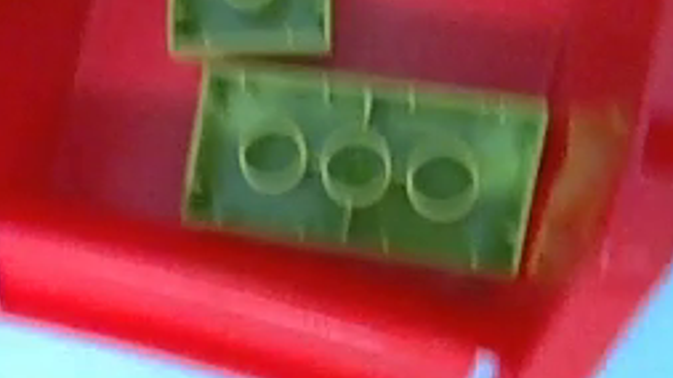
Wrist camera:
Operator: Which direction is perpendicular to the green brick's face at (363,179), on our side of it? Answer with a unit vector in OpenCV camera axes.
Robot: (-0.04, -0.05, -1.00)
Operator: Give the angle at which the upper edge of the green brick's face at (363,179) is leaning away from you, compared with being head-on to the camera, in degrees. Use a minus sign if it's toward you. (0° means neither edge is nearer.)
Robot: 4
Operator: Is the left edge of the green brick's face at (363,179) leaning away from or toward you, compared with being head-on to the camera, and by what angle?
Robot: 1° away.
